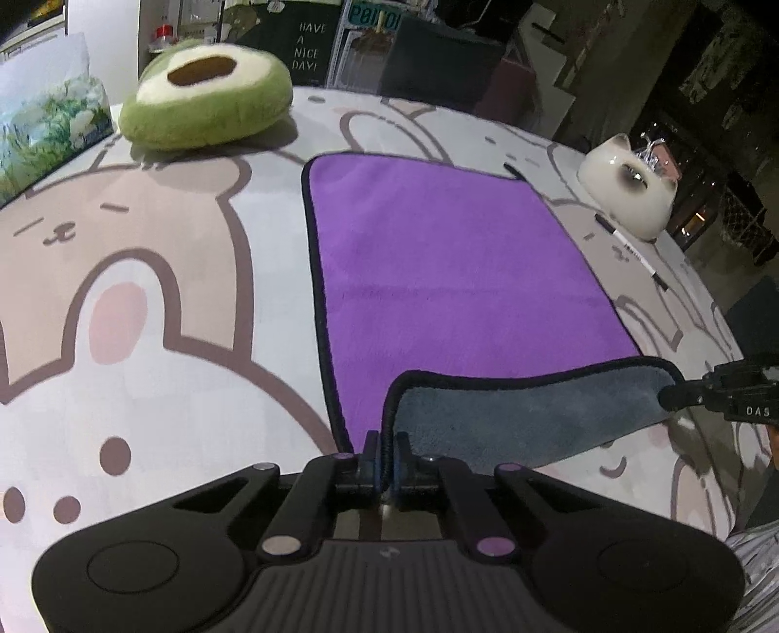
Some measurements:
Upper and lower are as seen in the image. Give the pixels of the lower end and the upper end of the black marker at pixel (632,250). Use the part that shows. (667,289) and (595,213)
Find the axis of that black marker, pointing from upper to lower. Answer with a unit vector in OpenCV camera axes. (0.67, 0.69, -0.27)
